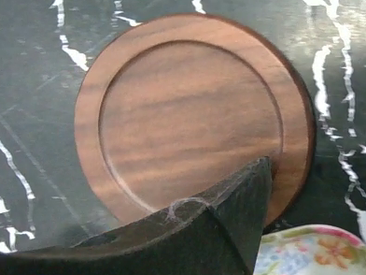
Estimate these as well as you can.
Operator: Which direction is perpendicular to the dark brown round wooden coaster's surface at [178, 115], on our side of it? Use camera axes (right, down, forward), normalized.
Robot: (-0.40, 0.18, -0.90)
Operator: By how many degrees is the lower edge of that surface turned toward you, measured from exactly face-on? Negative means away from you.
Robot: -8
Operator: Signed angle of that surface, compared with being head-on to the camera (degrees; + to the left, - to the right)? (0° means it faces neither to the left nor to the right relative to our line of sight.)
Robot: 25
